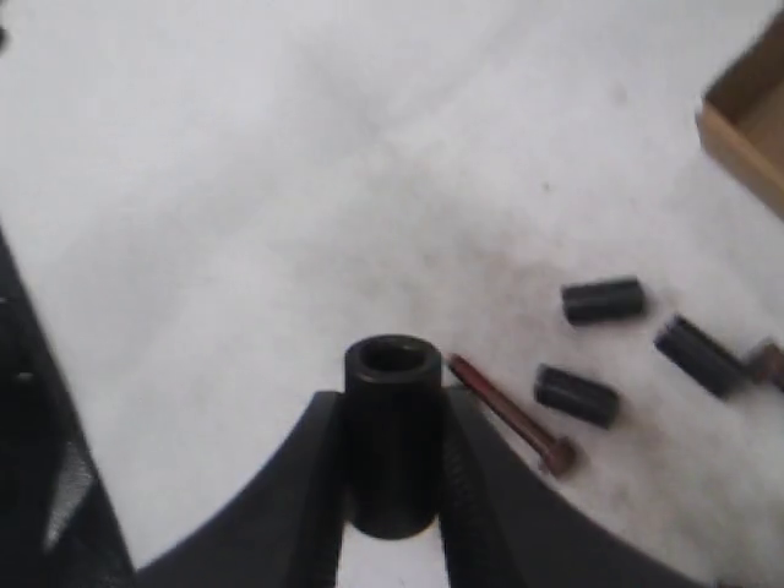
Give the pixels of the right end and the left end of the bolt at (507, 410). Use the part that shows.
(571, 468) and (449, 357)
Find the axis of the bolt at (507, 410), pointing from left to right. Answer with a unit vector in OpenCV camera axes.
[0.64, 0.57, -0.51]
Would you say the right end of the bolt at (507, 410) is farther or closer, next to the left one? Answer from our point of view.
closer
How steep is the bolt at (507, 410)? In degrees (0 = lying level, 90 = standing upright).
5 deg
